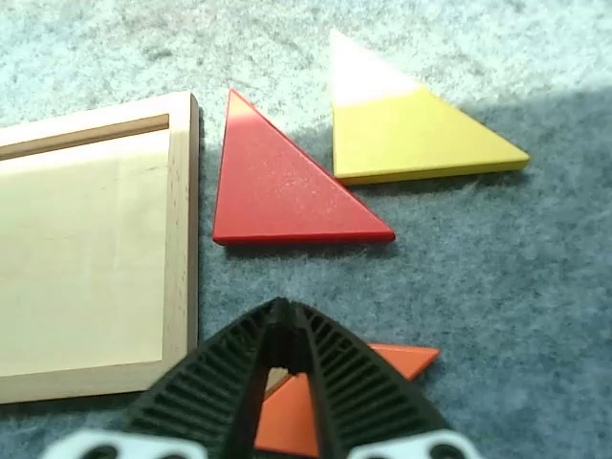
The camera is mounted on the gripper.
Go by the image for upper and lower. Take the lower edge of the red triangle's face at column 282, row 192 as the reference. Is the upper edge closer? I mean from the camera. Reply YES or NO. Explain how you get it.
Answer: Normal (right, down, forward): (-0.23, -0.31, -0.92)
Result: NO
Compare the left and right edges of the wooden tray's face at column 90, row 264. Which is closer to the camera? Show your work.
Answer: Normal (right, down, forward): (-0.23, -0.32, -0.92)
Result: the right edge
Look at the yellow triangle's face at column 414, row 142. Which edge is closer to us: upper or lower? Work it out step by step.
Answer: Normal (right, down, forward): (-0.24, -0.35, -0.91)
Result: the lower edge
